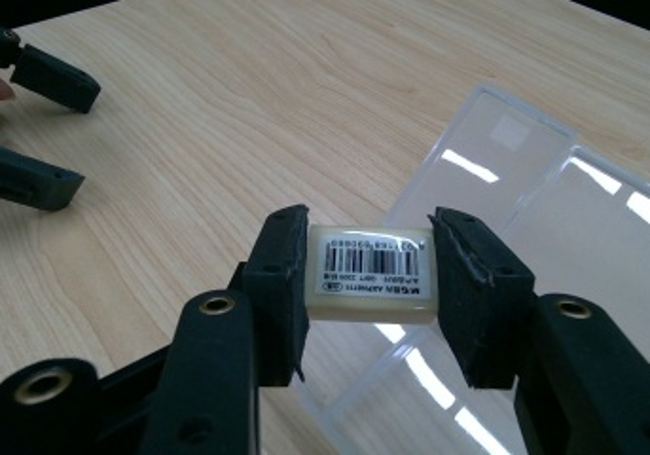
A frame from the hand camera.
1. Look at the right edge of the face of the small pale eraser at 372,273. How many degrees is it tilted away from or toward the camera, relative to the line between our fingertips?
2 degrees away
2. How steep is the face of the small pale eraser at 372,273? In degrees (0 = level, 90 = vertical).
11 degrees
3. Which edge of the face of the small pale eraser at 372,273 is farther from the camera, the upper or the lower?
upper
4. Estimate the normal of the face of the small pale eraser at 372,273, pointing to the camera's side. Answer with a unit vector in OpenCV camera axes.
x=0.03, y=-0.45, z=-0.89
